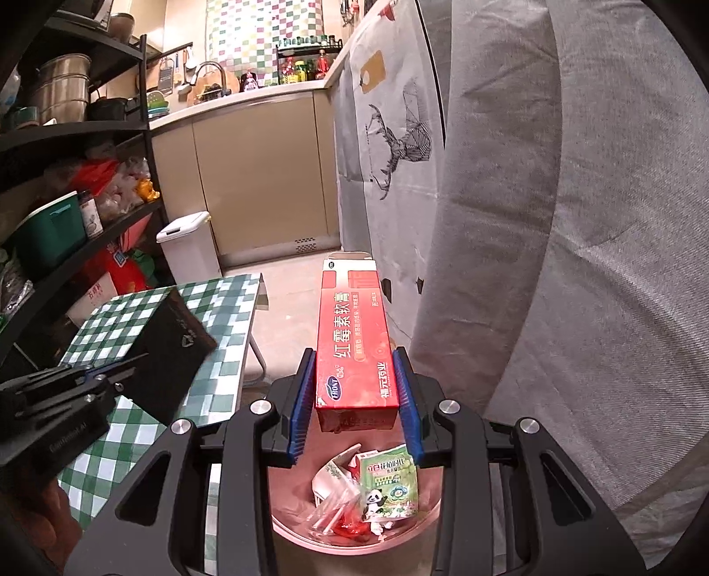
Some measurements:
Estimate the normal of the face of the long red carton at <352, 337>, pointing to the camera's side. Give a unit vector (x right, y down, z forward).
(0.00, -0.78, -0.62)
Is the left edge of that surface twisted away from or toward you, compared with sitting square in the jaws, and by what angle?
0°
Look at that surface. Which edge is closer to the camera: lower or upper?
Lower
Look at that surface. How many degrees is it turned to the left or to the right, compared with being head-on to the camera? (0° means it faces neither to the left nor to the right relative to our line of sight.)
0°
